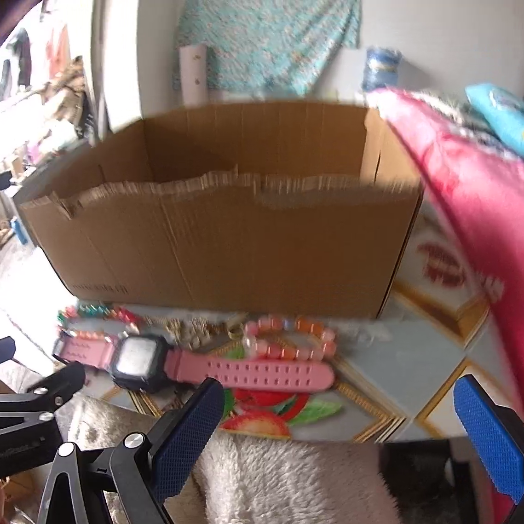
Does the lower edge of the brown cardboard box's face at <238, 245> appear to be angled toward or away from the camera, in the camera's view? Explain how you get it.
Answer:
Normal (right, down, forward): x=-0.15, y=0.69, z=-0.70
Result: away
